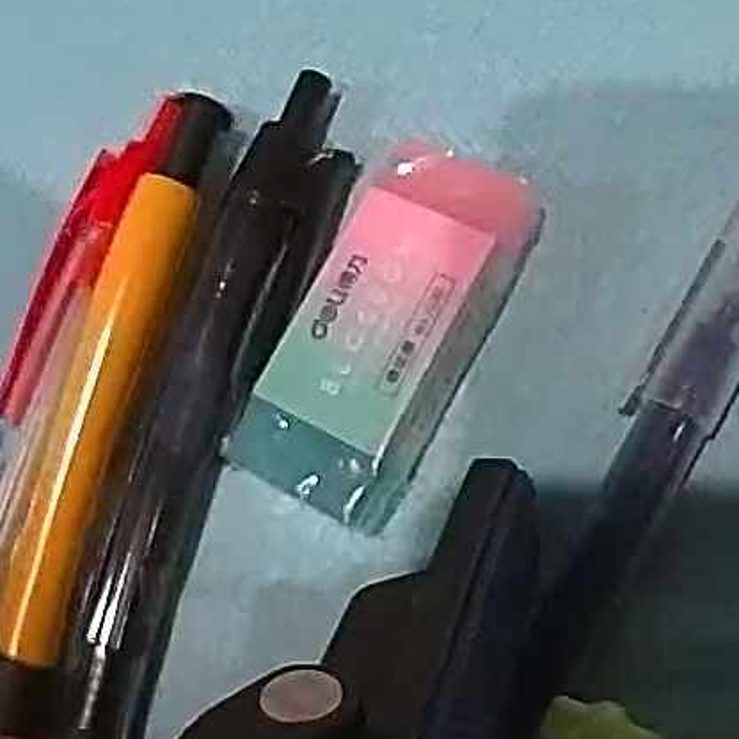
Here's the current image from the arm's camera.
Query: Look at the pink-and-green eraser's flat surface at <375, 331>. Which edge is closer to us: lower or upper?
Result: lower
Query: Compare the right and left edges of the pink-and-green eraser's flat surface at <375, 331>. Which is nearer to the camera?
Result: right
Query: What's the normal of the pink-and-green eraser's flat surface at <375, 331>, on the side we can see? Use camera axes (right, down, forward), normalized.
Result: x=-0.28, y=-0.33, z=-0.90
